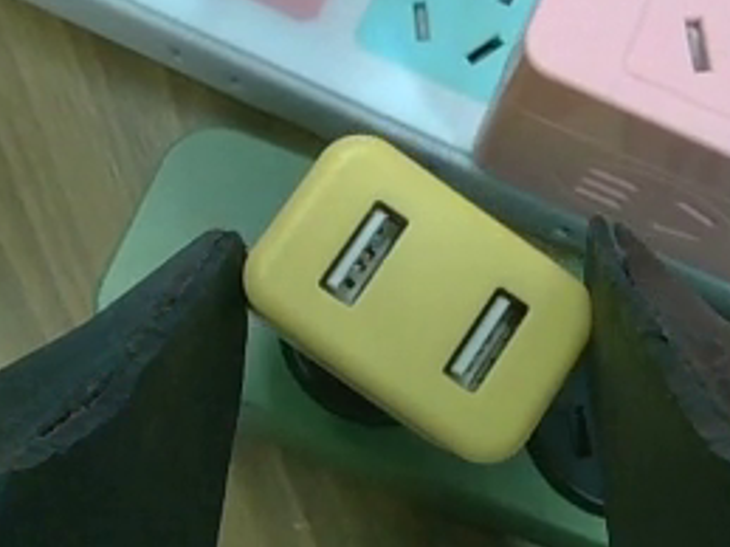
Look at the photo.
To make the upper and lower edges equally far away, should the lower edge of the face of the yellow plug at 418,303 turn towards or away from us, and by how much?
Turn it away from us by 1°
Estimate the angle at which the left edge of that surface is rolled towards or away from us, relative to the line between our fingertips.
Towards us by 8°
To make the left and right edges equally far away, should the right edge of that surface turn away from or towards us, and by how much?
Turn it towards us by 6°
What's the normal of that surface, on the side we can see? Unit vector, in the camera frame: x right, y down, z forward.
x=0.05, y=-0.05, z=-1.00
